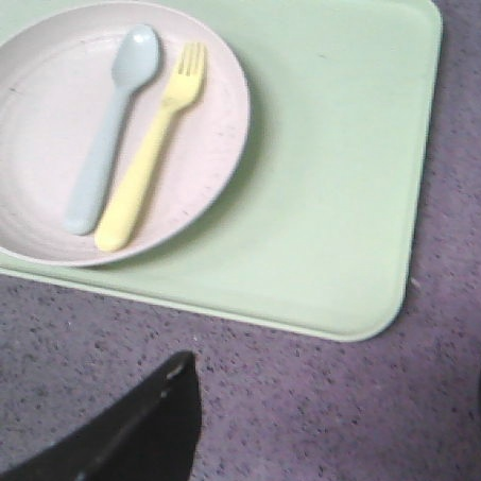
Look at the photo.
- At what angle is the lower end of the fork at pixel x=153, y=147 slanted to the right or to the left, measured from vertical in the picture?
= left by 26 degrees
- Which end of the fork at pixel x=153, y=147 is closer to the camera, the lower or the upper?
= lower
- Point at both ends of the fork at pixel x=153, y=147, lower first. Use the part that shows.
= x=102, y=250 and x=202, y=44
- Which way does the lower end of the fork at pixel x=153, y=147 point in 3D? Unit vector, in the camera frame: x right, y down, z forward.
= [-0.31, 0.87, -0.38]
